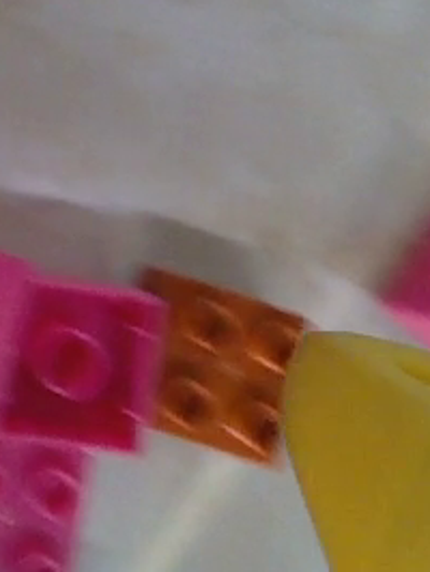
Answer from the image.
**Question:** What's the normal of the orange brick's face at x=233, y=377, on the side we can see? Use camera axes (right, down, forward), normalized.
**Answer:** x=0.45, y=0.03, z=-0.89

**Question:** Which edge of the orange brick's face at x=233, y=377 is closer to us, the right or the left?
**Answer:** left

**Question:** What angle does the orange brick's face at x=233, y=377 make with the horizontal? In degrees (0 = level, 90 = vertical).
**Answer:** 5°

